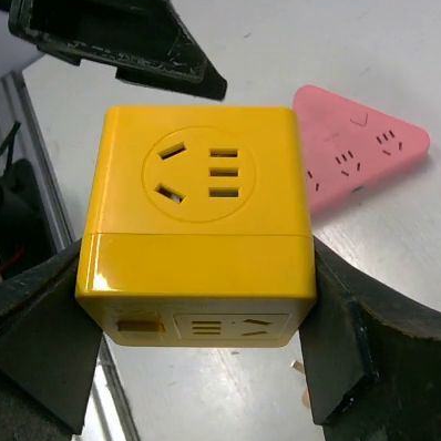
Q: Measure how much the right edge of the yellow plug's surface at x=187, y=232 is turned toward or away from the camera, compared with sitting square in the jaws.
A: 2 degrees away
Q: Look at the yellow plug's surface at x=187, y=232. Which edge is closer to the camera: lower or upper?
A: Lower
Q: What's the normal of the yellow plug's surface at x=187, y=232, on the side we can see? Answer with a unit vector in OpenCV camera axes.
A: [0.02, -0.44, -0.90]
